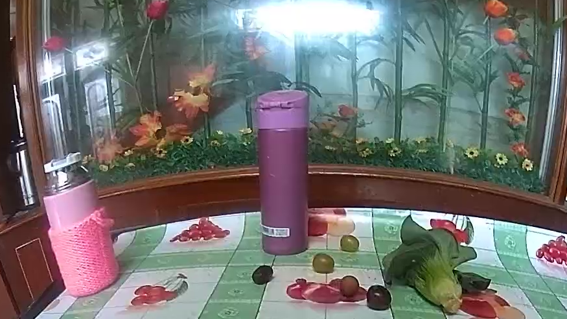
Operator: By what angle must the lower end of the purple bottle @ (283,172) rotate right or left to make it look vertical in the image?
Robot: Turn it 3 degrees left.
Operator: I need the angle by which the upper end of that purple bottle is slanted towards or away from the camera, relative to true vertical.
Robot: 1 degree towards.
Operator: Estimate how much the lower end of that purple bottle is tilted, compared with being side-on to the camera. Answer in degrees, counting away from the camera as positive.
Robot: 11
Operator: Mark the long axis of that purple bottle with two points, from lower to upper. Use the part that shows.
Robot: (287,254) and (279,90)
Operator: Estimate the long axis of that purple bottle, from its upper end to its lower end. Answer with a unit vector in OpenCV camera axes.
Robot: [0.05, 0.99, 0.15]
